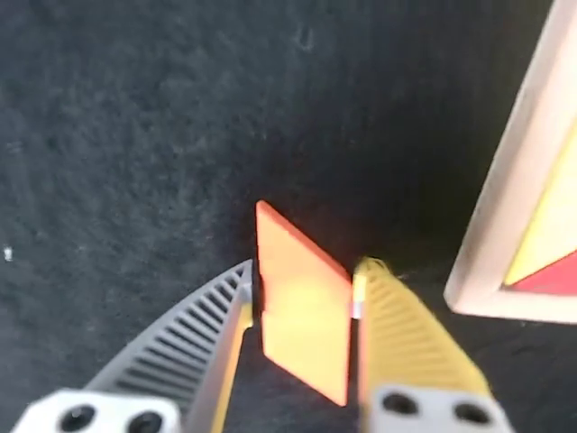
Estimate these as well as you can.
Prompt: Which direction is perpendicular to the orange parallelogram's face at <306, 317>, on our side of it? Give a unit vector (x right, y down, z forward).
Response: (-0.08, 0.49, -0.87)

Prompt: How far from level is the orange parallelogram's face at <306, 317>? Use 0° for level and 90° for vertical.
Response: 7°

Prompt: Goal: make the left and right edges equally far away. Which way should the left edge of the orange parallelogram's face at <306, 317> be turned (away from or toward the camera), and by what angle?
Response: turn it 4° toward the camera

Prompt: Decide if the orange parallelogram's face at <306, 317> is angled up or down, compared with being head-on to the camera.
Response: down

